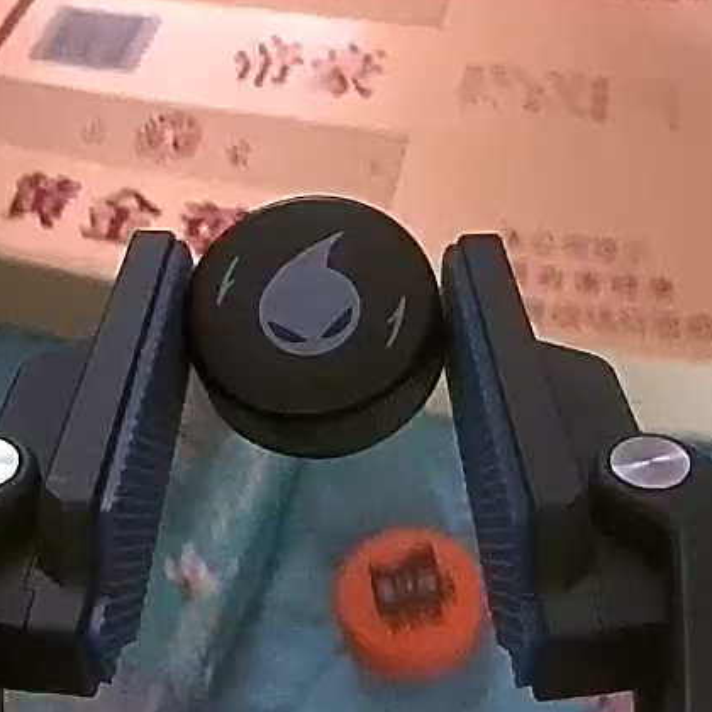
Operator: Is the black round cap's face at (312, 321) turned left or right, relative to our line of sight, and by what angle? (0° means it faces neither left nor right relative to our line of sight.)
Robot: Left by 5°
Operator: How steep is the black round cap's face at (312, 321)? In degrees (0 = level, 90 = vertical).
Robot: 18°
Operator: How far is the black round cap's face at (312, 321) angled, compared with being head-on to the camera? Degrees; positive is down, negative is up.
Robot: -20
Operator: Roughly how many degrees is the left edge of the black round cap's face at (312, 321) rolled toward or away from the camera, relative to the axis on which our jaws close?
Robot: Away by 5°
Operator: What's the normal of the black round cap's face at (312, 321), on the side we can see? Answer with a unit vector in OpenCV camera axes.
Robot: [-0.05, -0.30, -0.95]
